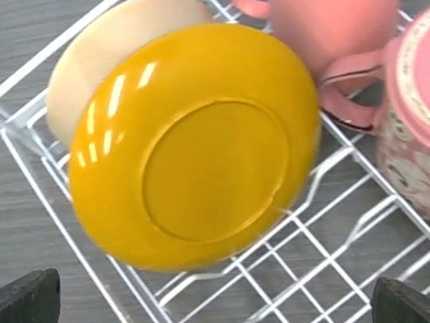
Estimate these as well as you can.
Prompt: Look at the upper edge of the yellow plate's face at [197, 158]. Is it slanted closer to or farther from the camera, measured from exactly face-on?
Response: Closer.

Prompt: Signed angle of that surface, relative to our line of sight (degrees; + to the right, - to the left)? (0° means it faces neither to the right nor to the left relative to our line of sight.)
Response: 24

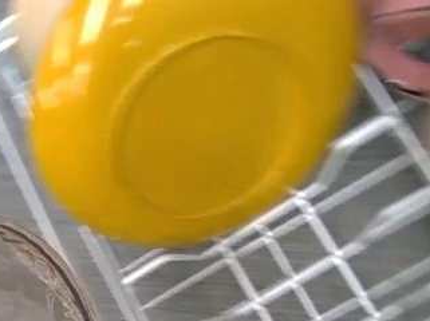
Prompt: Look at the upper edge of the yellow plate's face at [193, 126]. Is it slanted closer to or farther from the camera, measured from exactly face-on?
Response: Closer.

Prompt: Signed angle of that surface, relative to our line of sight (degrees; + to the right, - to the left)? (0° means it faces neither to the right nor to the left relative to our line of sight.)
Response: 20

